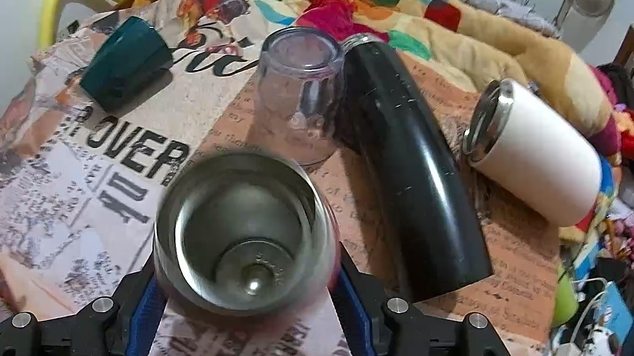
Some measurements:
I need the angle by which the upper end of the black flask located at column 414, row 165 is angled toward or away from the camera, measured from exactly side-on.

Away by 29°

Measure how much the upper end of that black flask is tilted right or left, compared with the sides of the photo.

Left by 21°

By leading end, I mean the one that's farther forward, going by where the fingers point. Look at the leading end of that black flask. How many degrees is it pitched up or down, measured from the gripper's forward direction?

Up by 45°

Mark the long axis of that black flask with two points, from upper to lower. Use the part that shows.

column 356, row 45 and column 451, row 293

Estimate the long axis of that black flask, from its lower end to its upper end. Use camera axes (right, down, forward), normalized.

(-0.20, -0.87, 0.45)

